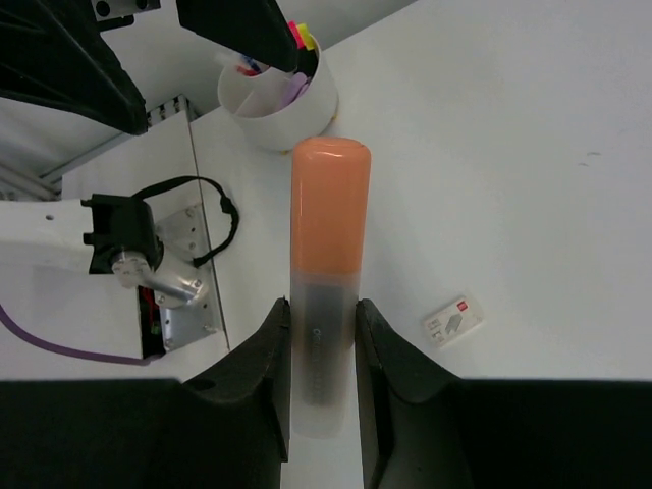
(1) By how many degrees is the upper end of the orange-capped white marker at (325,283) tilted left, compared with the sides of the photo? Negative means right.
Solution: -3
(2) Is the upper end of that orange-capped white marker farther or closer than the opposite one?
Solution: Closer
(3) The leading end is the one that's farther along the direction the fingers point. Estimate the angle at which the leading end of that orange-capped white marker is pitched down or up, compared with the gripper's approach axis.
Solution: 62 deg up
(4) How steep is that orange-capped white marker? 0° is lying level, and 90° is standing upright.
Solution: 38 deg
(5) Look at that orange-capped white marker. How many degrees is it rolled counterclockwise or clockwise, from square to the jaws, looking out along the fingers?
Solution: 4 deg clockwise
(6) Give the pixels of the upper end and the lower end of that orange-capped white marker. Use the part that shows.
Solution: (332,137) and (316,437)
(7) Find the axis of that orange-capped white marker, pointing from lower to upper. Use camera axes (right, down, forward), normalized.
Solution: (0.05, -0.94, -0.34)
